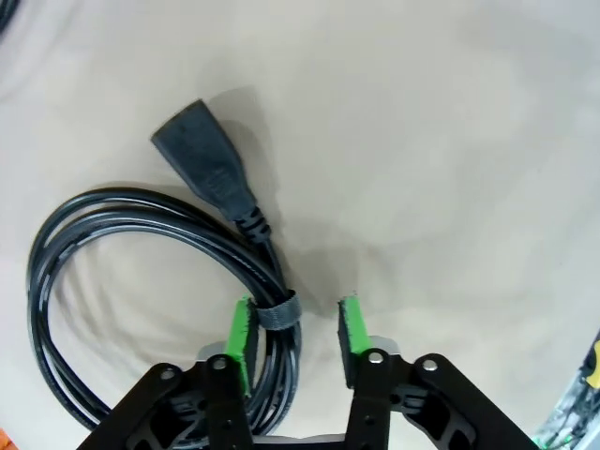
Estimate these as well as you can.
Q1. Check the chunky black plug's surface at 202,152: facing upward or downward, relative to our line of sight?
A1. Down.

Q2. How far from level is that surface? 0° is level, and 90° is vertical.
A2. 13 degrees.

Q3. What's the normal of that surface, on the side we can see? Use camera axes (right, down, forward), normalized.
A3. [0.26, 0.35, -0.90]

